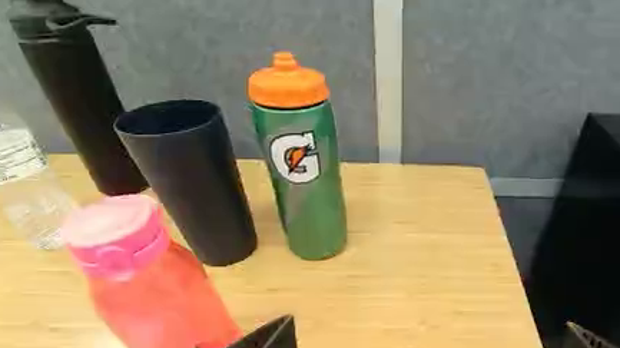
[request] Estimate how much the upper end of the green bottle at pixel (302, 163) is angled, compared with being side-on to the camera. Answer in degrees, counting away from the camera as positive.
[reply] -27
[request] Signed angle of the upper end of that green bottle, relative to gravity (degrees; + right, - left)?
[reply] -1
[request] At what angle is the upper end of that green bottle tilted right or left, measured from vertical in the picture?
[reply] 12 degrees left
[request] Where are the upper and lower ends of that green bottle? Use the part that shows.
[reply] (278, 52) and (323, 258)
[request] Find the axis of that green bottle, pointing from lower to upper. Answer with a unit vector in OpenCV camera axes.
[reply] [-0.15, -0.88, -0.45]
